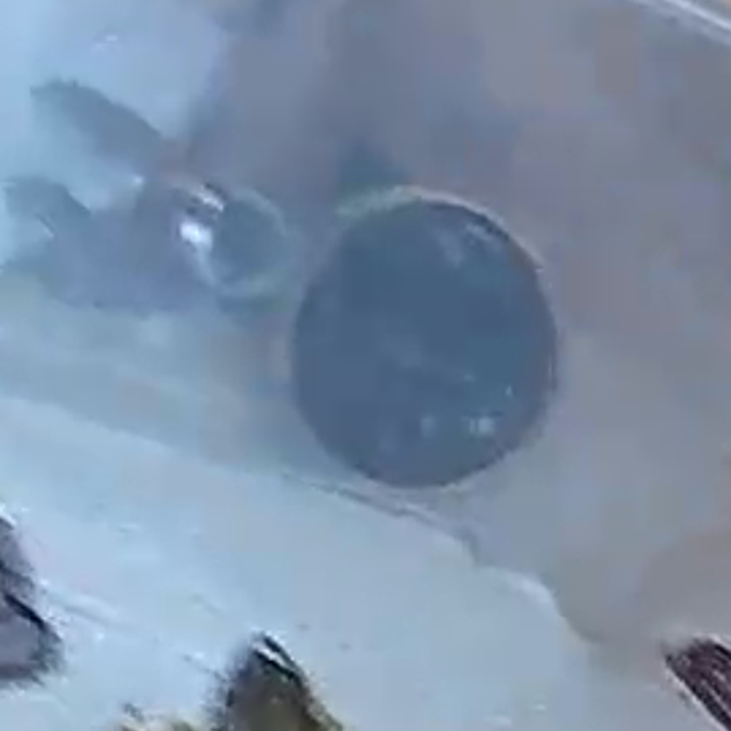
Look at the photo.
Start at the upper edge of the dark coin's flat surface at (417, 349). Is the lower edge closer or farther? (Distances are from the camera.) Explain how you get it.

Normal (right, down, forward): x=0.02, y=0.69, z=-0.73
Result: Farther

